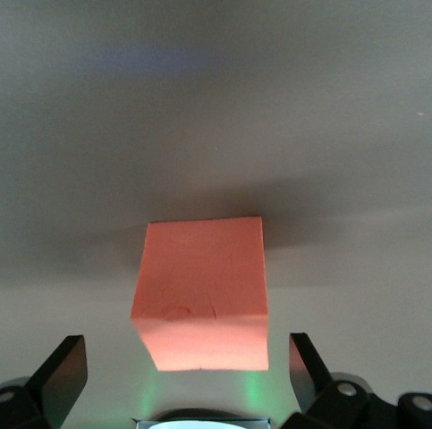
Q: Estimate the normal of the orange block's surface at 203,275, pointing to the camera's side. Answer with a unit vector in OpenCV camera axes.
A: x=-0.10, y=-0.70, z=-0.71
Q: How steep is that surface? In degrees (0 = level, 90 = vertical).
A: 89 deg
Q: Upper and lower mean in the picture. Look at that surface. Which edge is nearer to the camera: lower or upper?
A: lower
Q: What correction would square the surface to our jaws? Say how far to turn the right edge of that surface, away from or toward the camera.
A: turn it 6 deg away from the camera
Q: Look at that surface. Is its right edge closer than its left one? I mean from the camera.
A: yep
